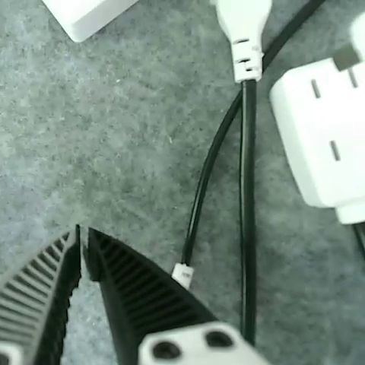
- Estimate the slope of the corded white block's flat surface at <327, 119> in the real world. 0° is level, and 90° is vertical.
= 5 degrees.
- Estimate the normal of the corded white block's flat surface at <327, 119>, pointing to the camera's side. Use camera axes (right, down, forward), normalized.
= x=-0.08, y=-0.01, z=-1.00
